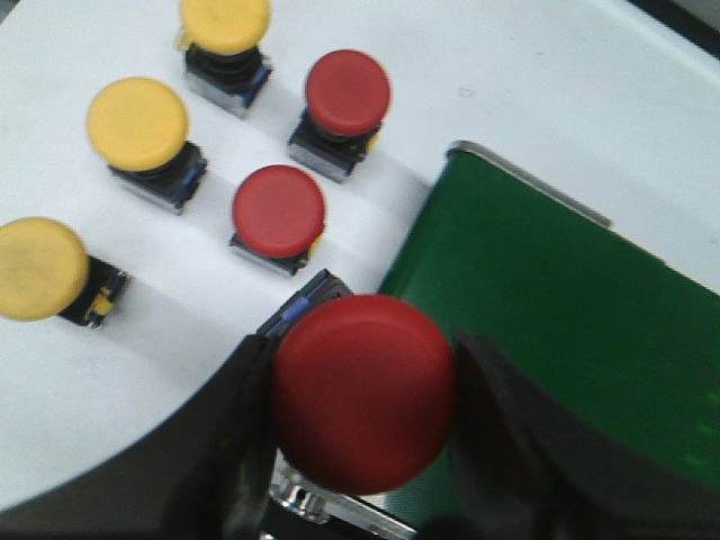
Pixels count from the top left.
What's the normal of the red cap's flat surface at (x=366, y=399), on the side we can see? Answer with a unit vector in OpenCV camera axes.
(0.09, -0.07, -0.99)
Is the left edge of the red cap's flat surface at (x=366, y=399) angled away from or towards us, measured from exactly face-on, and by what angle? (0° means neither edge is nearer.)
towards by 6 deg
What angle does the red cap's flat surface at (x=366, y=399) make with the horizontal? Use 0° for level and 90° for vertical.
6 deg
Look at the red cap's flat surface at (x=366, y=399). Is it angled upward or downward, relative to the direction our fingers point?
up
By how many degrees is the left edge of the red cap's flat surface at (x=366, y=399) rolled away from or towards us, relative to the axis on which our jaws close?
towards by 3 deg
